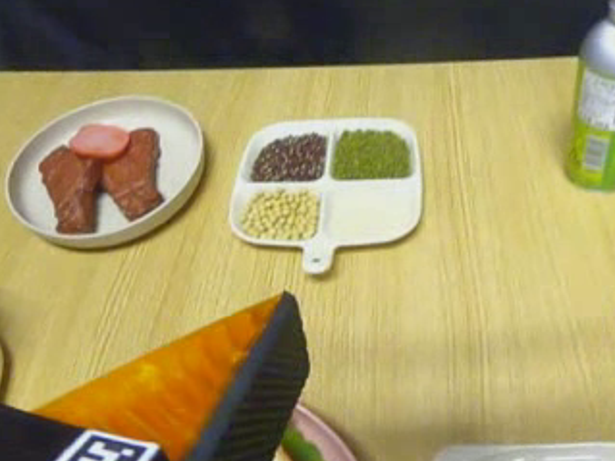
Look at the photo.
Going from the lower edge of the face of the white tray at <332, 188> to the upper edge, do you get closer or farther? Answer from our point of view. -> farther
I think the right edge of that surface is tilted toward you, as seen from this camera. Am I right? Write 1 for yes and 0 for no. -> 1
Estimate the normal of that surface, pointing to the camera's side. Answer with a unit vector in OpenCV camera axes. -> [-0.16, -0.59, -0.79]
